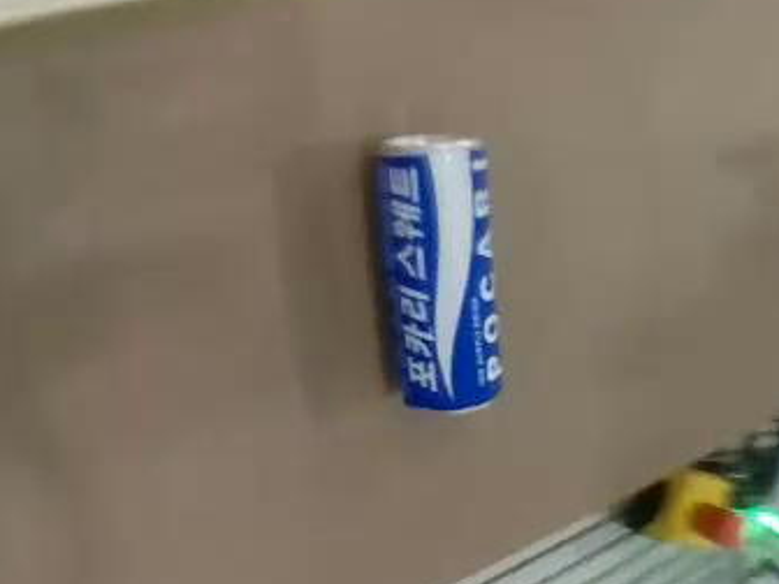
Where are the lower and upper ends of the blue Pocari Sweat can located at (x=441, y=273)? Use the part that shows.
(x=449, y=411) and (x=437, y=134)
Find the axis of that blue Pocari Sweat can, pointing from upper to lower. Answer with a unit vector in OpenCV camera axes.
x=0.07, y=0.97, z=0.24
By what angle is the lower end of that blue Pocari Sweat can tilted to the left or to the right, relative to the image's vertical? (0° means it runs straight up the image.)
3 degrees to the right
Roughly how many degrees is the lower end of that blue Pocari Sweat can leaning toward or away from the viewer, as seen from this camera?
13 degrees away from the viewer
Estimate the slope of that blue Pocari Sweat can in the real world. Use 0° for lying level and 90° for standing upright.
1 degree
